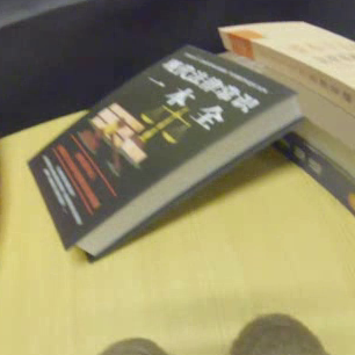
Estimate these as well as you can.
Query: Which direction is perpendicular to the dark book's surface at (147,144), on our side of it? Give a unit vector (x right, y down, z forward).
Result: [-0.41, -0.51, -0.75]
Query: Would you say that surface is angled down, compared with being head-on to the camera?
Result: nope
